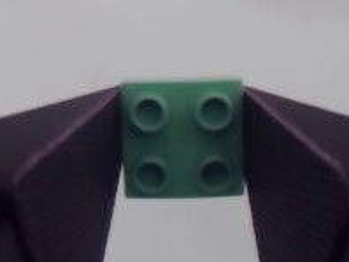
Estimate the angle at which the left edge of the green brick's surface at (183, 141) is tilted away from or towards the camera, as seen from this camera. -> Away by 1 degree.
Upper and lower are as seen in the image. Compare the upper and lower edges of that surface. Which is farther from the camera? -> Lower.
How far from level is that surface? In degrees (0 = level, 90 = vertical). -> 14 degrees.
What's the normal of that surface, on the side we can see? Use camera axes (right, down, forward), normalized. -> [-0.04, 0.18, -0.98]
